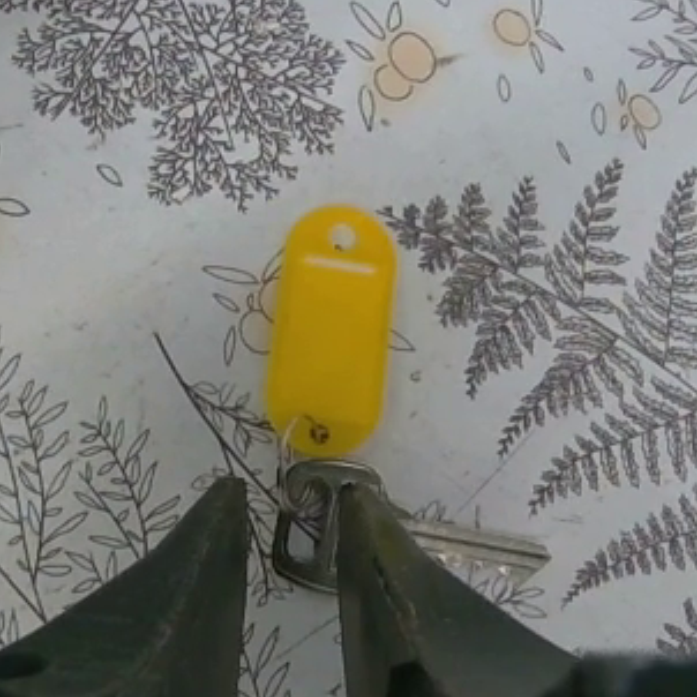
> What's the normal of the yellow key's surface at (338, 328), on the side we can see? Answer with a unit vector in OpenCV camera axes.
x=0.18, y=-0.29, z=-0.94
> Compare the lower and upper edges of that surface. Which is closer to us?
lower
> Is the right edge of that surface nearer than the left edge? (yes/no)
no
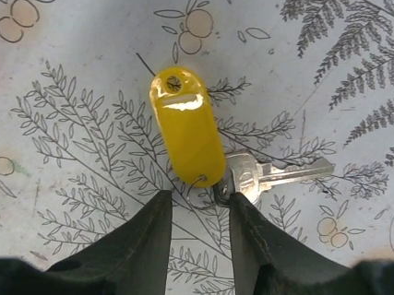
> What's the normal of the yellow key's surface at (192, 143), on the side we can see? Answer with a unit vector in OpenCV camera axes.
x=0.03, y=0.39, z=-0.92
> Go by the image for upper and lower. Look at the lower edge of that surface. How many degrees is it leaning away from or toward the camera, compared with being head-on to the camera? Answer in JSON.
{"direction": "away", "degrees": 22}
